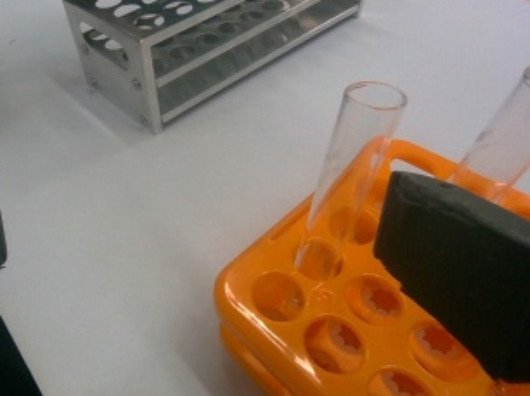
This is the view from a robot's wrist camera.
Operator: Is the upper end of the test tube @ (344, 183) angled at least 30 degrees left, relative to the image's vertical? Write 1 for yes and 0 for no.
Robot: 0
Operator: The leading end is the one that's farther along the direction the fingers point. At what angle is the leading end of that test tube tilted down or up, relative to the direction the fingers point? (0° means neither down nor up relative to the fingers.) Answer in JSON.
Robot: {"direction": "down", "degrees": 65}
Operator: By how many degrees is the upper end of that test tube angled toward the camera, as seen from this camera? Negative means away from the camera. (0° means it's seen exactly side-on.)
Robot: 42
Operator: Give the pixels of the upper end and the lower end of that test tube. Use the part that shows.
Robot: (379, 82) and (311, 277)
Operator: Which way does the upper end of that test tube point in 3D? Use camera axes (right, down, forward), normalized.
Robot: (0.11, -0.72, -0.69)
